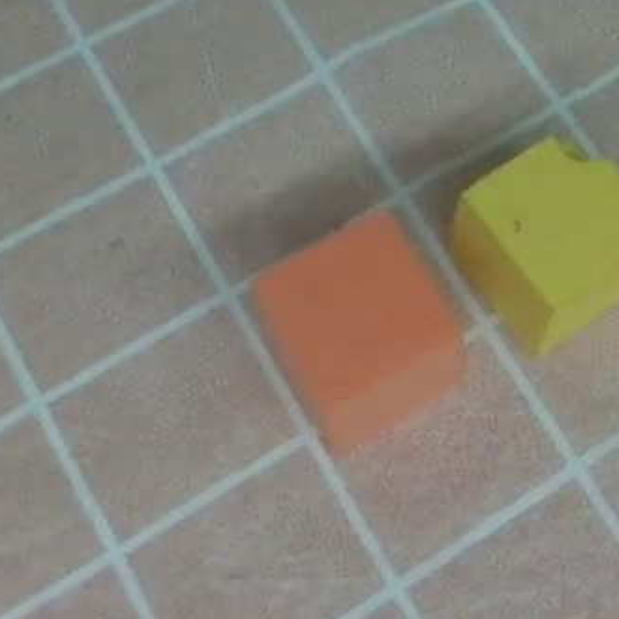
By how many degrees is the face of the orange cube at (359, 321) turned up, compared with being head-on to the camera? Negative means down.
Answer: 11
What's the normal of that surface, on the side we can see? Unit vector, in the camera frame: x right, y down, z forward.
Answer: [-0.08, -0.21, -0.98]
